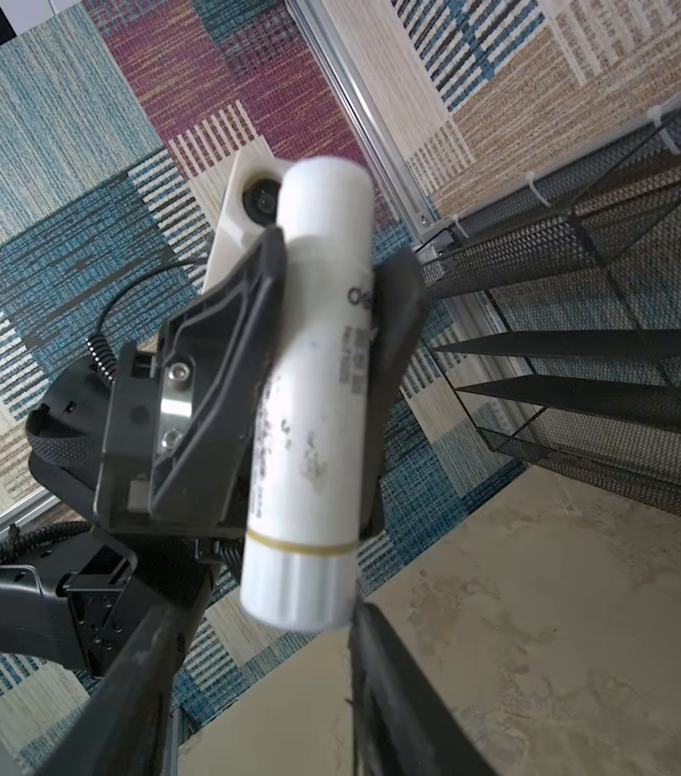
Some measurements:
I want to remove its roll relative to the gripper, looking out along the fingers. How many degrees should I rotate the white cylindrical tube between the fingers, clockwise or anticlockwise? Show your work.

Ends: upper 338,158; lower 296,630
Axis, lower to upper (right, down, forward): (0.09, -0.99, 0.11)
Fingers: (-0.16, -0.46, 0.87)
Result: turn it anticlockwise by 8°

